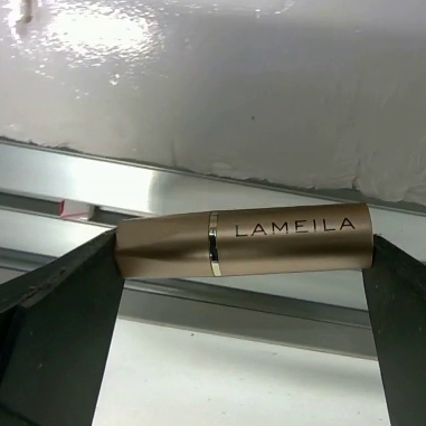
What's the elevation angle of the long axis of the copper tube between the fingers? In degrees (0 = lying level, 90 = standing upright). 4 deg
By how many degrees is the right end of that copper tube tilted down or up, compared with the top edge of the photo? up by 3 deg
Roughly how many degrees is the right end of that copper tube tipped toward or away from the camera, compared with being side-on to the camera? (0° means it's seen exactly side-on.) toward by 5 deg
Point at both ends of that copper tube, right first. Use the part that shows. (372, 237) and (115, 248)
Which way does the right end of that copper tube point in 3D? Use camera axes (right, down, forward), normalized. [0.99, -0.04, -0.15]
